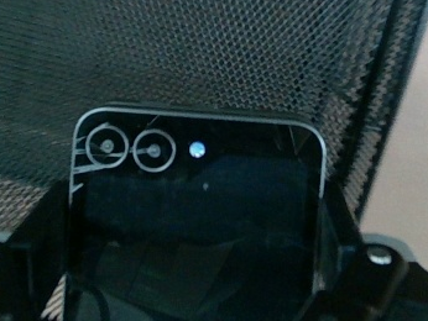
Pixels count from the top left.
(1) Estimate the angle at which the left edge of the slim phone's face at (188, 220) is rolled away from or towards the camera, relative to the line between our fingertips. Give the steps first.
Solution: Normal (right, down, forward): [0.01, 0.27, -0.96]
Line between the fingertips: [1.00, -0.01, -0.03]
Result: 2 degrees towards the camera
